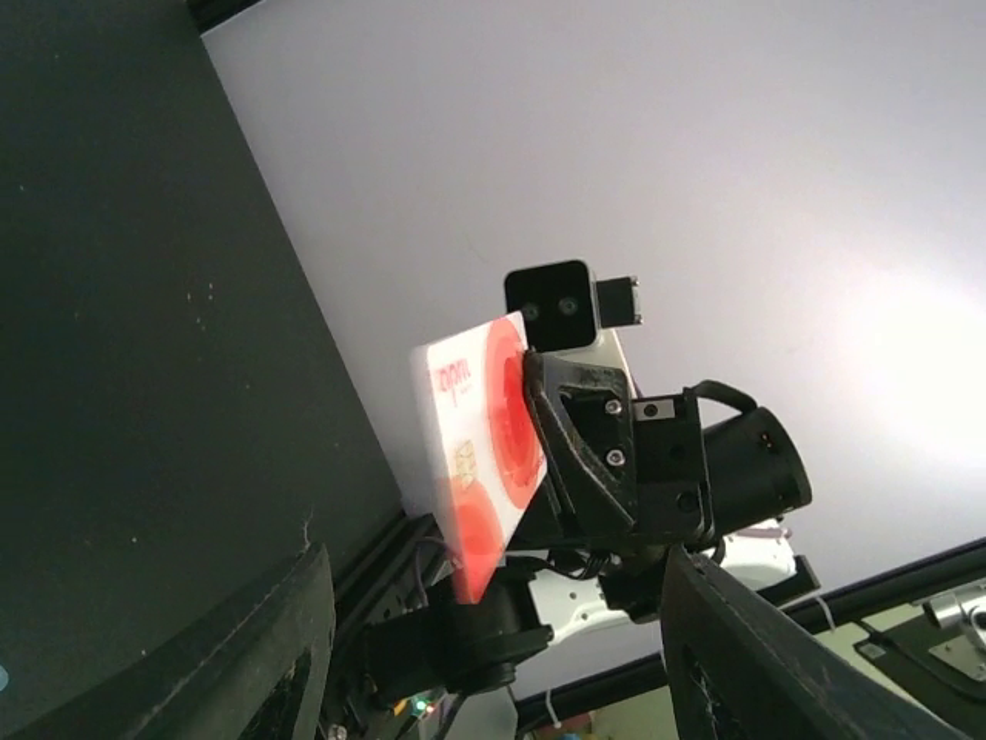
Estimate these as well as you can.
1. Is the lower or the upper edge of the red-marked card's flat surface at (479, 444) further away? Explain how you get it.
Normal (right, down, forward): [0.94, -0.11, -0.32]
Result: Upper
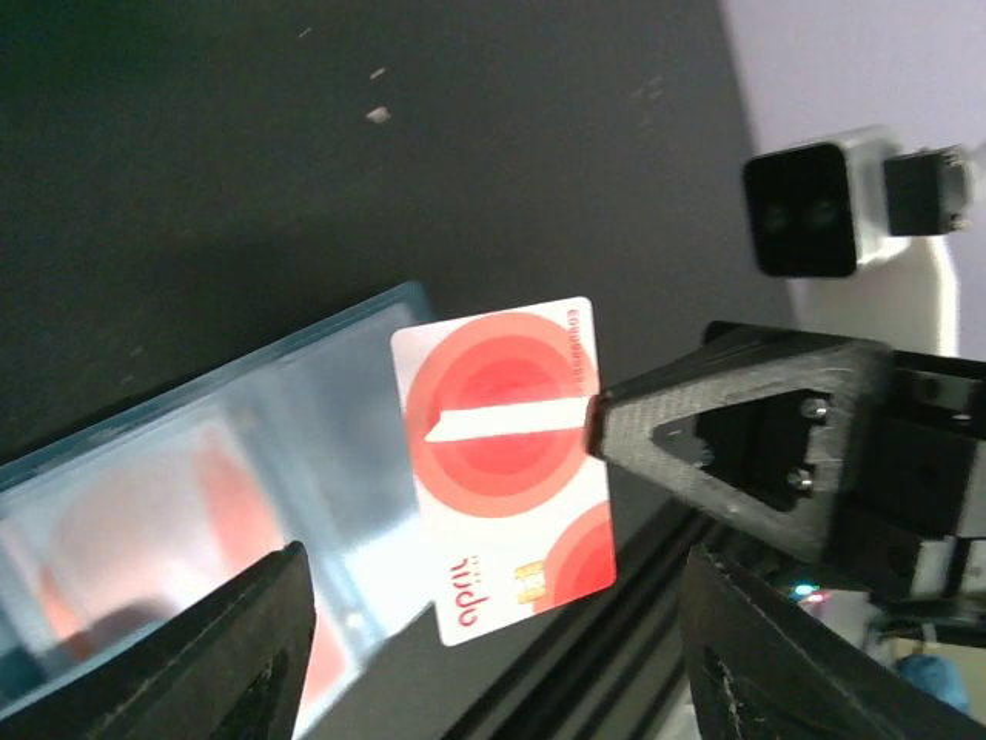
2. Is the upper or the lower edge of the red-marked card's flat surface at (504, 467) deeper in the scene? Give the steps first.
Normal (right, down, forward): [0.38, 0.15, -0.91]
Result: Lower
